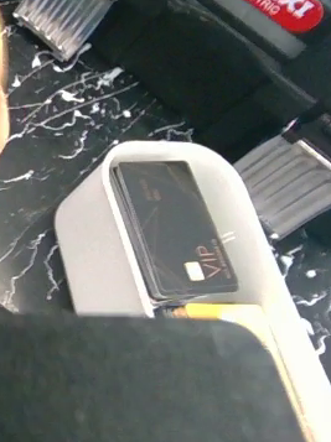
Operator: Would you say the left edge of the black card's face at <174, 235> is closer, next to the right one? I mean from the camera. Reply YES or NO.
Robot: YES
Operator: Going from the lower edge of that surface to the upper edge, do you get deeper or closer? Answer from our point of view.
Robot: deeper
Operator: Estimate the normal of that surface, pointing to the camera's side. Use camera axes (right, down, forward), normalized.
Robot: [0.55, -0.38, -0.74]
